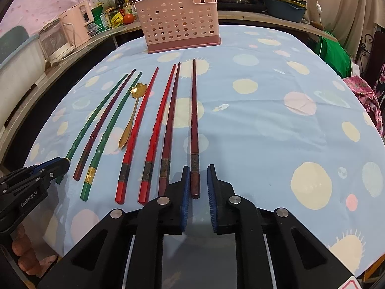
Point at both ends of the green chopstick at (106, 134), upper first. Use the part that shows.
(141, 72) and (83, 200)
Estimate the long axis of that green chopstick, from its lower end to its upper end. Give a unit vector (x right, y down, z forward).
[0.08, -0.83, 0.56]
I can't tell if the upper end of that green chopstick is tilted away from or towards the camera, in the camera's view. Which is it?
away
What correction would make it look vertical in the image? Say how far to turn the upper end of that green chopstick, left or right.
turn it left by 25°
